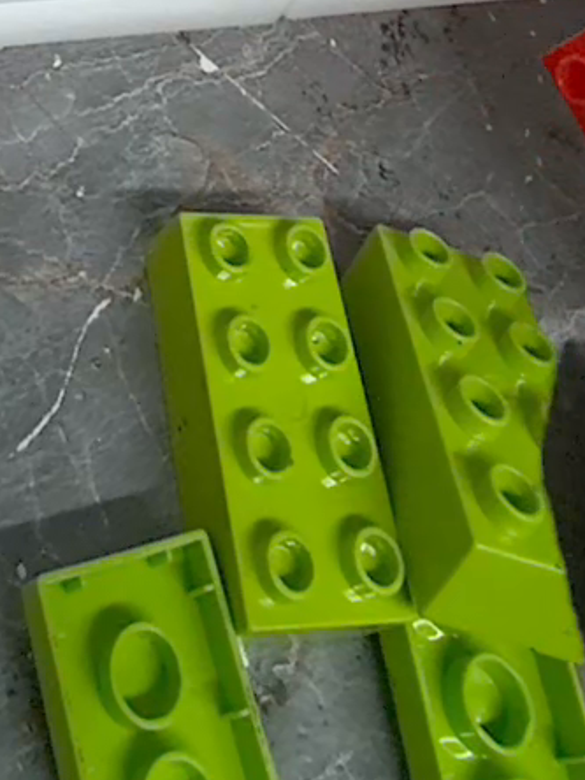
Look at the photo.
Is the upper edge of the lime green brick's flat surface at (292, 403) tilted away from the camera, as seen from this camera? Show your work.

Normal (right, down, forward): (0.44, -0.29, -0.85)
Result: yep

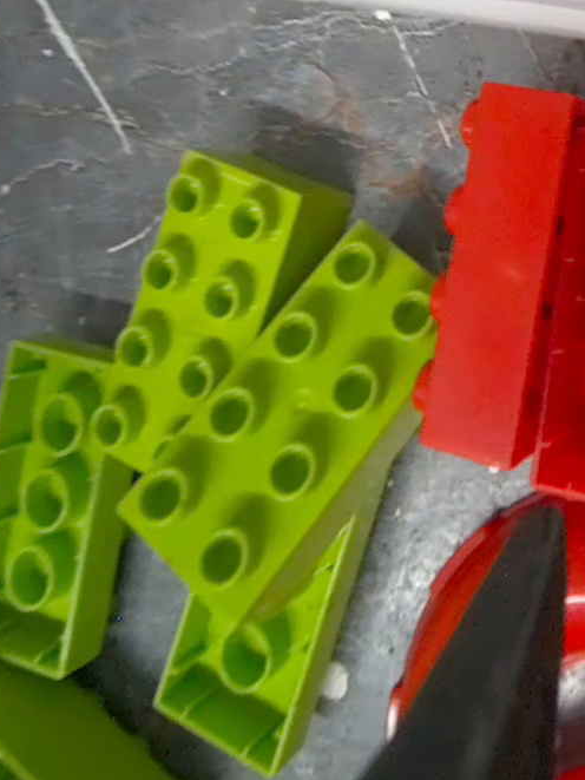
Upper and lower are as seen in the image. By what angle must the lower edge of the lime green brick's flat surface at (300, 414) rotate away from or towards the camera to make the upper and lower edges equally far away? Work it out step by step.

Normal (right, down, forward): (-0.41, -0.11, -0.91)
Result: turn it away from the camera by 5°

